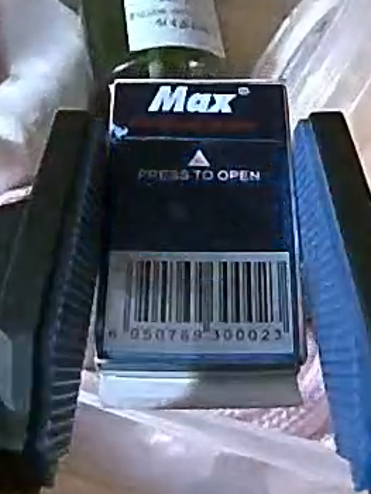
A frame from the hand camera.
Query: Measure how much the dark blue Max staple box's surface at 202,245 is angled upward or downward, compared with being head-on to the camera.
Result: upward by 27 deg
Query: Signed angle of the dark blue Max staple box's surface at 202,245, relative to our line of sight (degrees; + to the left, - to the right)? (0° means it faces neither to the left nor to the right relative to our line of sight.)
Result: 2
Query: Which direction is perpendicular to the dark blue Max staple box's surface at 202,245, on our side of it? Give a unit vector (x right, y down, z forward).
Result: x=-0.05, y=-0.45, z=-0.89
